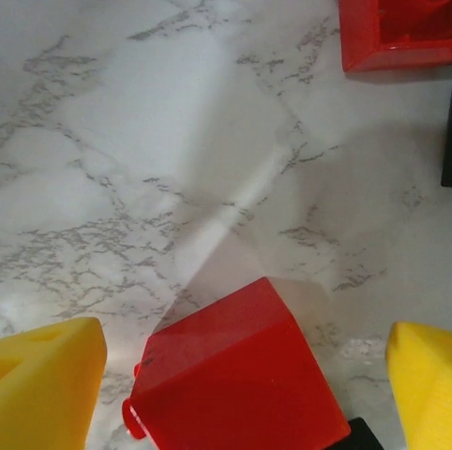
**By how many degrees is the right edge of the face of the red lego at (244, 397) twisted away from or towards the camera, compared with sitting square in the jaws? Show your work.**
Normal (right, down, forward): [0.06, 0.12, -0.99]
Line between the fingertips: [1.00, 0.01, -0.06]
Result: Away by 7°.

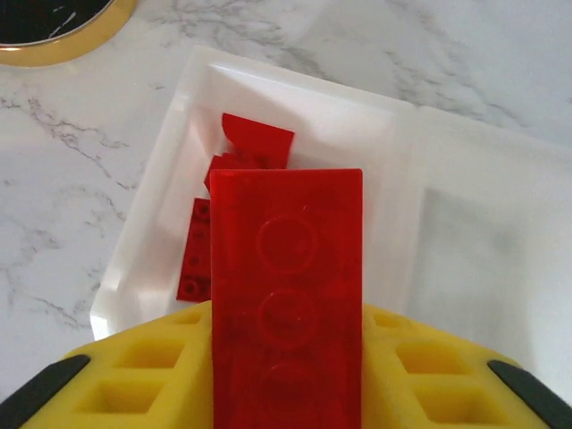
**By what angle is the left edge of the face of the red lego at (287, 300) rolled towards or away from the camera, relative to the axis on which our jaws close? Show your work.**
Normal (right, down, forward): [0.03, 0.04, -1.00]
Line between the fingertips: [1.00, 0.01, -0.01]
Result: Towards by 2°.

